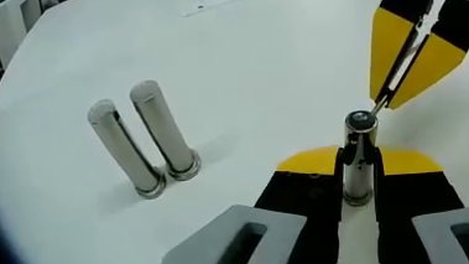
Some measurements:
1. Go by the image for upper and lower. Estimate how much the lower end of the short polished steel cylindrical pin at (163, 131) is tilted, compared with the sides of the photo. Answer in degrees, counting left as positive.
-28
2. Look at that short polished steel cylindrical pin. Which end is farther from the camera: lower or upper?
lower
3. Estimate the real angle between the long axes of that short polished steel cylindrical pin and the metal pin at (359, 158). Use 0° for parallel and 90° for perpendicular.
4°
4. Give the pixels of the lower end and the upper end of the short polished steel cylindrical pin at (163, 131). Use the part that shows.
(191, 177) and (140, 83)
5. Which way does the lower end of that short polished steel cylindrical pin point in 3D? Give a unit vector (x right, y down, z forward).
(0.24, 0.69, 0.68)
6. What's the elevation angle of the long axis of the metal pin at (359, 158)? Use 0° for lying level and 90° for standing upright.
84°
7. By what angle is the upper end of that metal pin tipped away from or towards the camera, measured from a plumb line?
away by 6°
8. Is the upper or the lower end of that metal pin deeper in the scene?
lower
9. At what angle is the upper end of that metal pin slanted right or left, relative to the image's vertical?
right by 2°
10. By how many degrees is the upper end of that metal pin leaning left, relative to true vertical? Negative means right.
2
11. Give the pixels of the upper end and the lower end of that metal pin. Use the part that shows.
(361, 111) and (357, 204)
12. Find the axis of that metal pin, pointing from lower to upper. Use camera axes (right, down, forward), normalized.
(-0.22, -0.74, -0.64)
